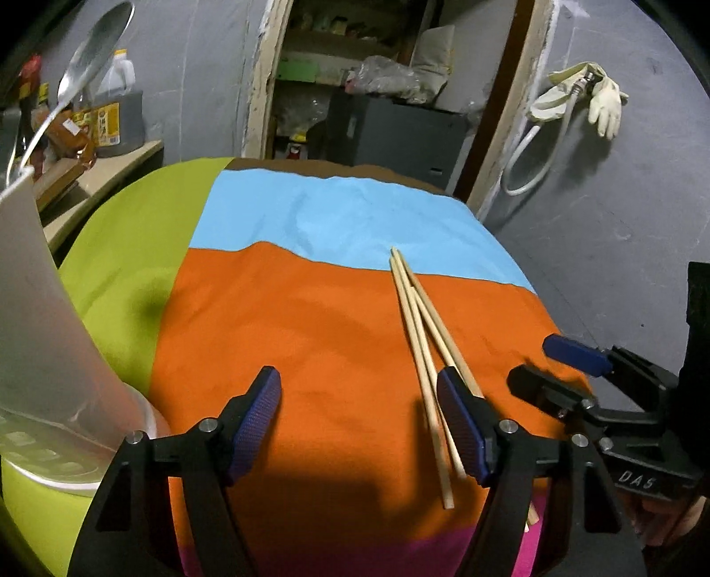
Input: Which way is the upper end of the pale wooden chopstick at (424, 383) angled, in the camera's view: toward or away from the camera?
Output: away
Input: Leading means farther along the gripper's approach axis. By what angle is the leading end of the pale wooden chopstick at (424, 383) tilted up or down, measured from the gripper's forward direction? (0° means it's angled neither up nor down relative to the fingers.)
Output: up by 33 degrees
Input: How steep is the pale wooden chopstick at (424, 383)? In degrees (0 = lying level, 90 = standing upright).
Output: 0 degrees
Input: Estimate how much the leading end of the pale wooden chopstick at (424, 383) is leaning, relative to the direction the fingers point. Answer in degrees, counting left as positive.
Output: 5
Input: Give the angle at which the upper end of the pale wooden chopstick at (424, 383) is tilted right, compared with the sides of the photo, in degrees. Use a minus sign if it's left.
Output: -13
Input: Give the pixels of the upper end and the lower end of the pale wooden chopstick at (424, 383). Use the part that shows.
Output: (392, 257) and (449, 509)
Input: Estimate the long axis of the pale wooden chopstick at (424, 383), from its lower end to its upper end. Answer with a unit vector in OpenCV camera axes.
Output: x=-0.08, y=-0.71, z=0.70
